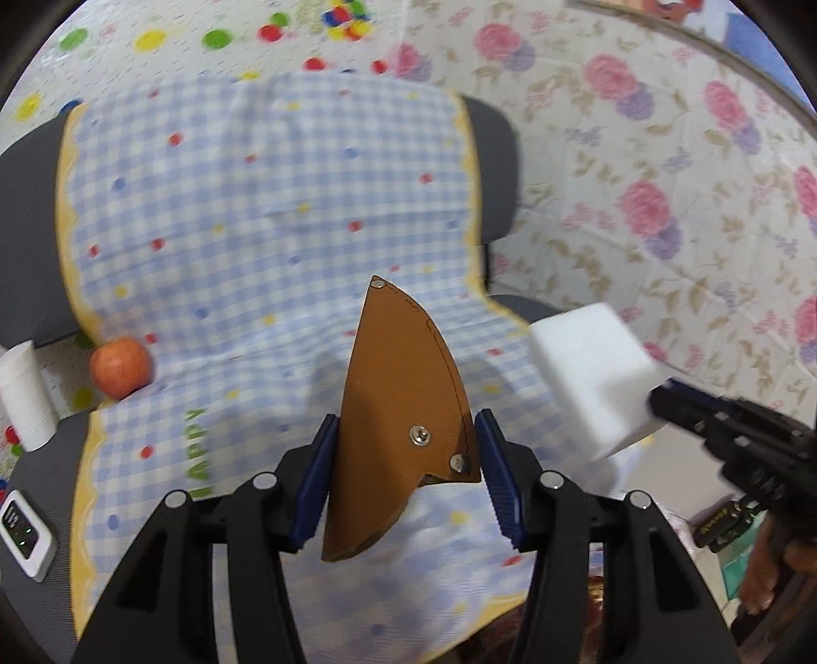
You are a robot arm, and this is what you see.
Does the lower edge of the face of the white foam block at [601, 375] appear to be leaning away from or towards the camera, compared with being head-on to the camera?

towards

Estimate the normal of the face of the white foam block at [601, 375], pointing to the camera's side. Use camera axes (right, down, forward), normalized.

[-0.17, -0.71, -0.68]

